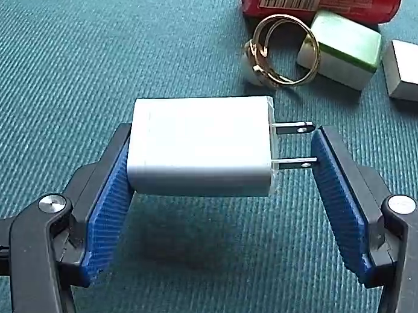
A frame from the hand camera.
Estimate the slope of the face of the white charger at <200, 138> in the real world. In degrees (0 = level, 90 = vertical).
11 deg.

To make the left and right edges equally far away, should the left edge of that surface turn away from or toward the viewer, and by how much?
Turn it 4 deg toward the viewer.

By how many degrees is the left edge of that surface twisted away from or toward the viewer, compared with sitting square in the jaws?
2 deg away.

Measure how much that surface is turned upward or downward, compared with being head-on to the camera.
25 deg up.

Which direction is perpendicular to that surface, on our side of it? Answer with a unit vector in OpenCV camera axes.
[-0.05, -0.37, -0.93]

